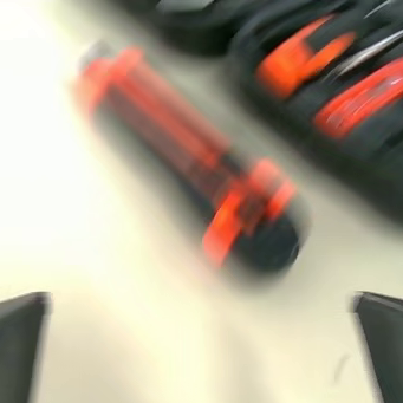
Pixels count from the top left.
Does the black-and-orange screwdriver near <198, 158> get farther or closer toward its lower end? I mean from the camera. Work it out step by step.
Ends: lower <294, 260>; upper <94, 48>
Axis, upper to lower (right, down, forward): [0.58, 0.64, -0.50]
Result: Closer.

